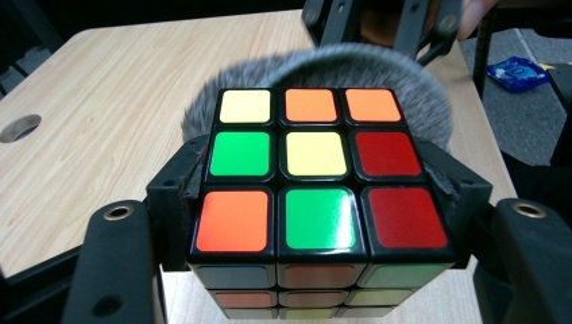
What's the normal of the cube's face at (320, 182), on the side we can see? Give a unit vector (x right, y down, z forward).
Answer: [-0.01, -0.57, -0.82]
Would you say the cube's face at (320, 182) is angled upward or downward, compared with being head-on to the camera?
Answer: Up.
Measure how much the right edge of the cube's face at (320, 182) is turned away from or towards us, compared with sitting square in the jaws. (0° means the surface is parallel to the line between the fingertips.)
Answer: Towards by 1°.
